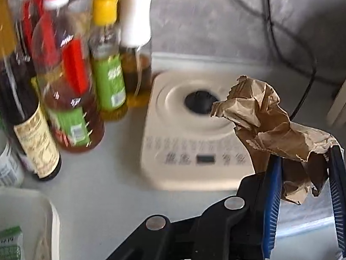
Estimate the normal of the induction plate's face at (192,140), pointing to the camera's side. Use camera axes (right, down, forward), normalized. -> (-0.02, -0.69, -0.73)
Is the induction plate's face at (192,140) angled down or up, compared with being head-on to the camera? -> Up.
